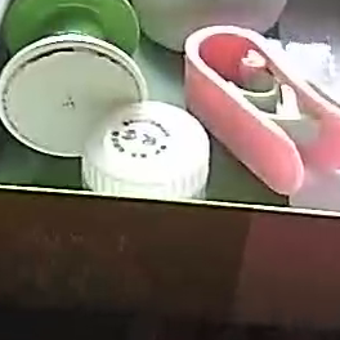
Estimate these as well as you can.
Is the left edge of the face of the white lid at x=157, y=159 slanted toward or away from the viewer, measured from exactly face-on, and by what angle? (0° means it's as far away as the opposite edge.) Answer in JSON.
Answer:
{"direction": "toward", "degrees": 3}
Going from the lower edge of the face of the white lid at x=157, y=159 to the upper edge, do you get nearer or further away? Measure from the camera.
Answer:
further away
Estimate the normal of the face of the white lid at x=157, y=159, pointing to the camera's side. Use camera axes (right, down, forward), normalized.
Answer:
[0.04, -0.72, -0.69]
